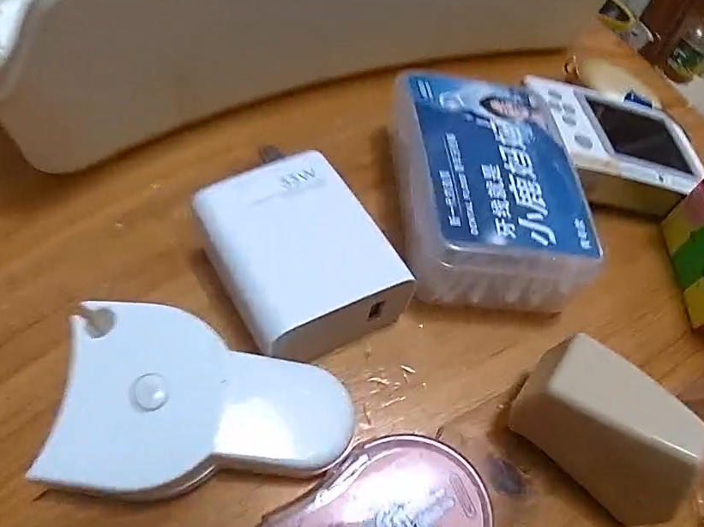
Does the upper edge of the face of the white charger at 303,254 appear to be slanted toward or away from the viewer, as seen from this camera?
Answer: away
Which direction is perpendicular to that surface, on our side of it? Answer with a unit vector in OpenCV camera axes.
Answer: x=0.13, y=-0.53, z=-0.84
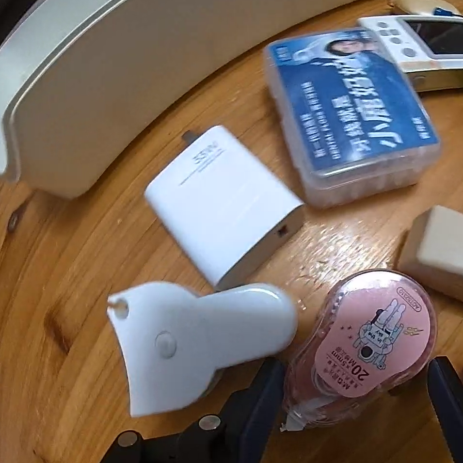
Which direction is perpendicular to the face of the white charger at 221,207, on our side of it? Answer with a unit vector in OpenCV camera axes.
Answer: x=-0.26, y=-0.26, z=-0.93
